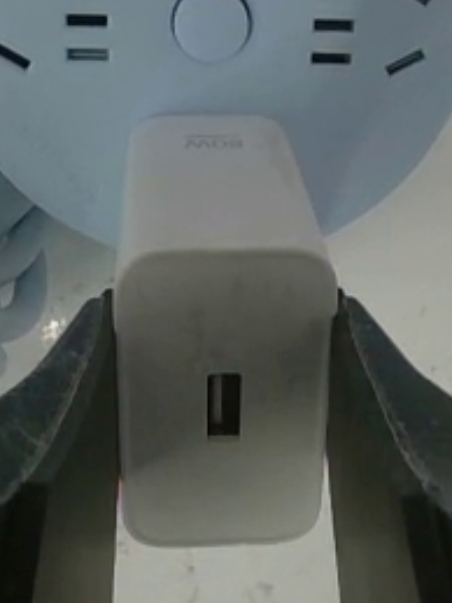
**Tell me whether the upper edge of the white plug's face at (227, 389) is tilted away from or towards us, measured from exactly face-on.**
Towards.

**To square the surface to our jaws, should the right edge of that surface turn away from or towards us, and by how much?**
Turn it towards us by 5 degrees.

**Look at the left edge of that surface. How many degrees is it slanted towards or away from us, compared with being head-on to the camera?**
Towards by 5 degrees.

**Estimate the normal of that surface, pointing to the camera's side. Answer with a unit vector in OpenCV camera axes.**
x=0.07, y=0.38, z=-0.92

